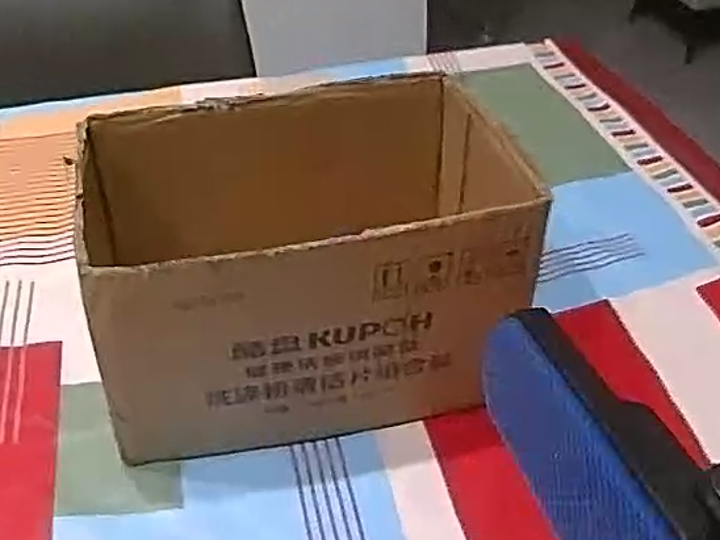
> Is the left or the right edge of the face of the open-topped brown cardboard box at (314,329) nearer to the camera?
the left edge
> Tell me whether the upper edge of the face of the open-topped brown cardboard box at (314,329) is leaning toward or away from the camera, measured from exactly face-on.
toward the camera
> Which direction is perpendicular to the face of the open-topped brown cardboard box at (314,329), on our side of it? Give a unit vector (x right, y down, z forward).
x=0.25, y=0.64, z=-0.72
